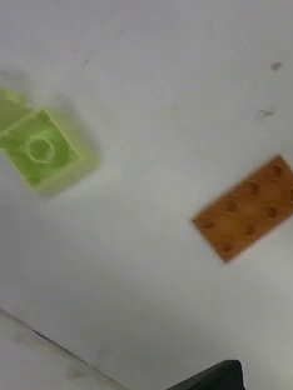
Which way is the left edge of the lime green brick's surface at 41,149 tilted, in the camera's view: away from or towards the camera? Away.
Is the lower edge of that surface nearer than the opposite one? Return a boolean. True
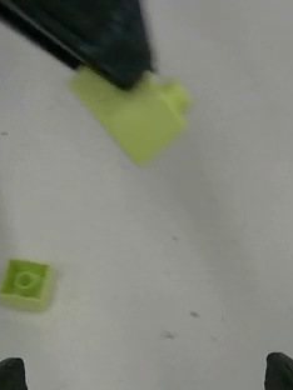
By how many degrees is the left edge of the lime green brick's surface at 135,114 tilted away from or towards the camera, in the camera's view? 5 deg towards.
